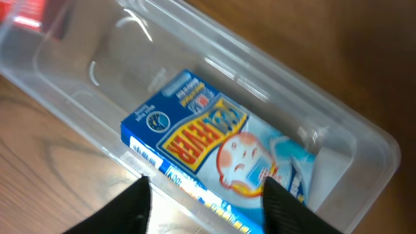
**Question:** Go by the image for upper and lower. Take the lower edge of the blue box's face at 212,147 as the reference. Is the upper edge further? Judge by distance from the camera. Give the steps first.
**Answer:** Normal (right, down, forward): x=0.27, y=-0.52, z=-0.81
Result: Yes

